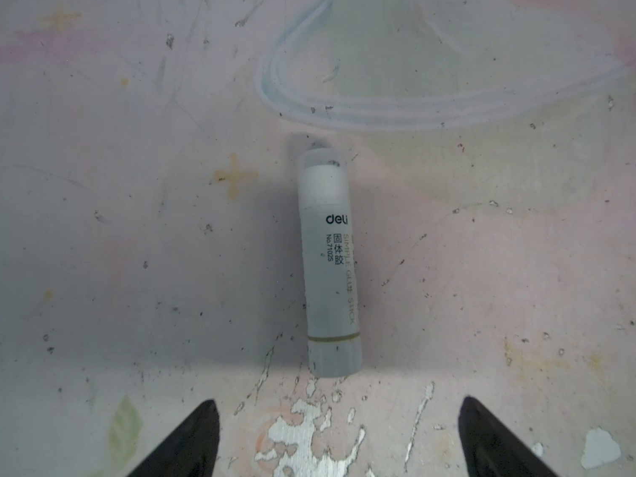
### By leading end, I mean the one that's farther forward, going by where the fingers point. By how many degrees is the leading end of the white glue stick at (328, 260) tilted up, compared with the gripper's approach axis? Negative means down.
57

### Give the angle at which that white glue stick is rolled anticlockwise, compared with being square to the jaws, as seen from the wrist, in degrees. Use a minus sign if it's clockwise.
5

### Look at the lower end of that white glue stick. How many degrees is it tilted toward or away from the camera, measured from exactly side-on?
Toward by 4°

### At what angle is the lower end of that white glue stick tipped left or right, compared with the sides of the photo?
Right by 4°

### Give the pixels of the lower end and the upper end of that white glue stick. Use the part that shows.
(336, 376) and (321, 147)

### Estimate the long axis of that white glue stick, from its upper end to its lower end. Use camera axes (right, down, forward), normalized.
(0.07, 0.99, -0.13)

